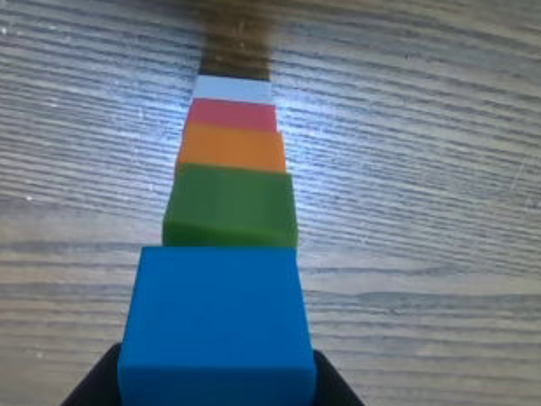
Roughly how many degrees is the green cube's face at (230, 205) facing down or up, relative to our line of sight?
Up by 56°.
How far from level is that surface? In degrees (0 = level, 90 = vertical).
84°.
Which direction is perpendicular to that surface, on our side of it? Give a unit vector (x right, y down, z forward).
(0.11, -0.83, -0.55)
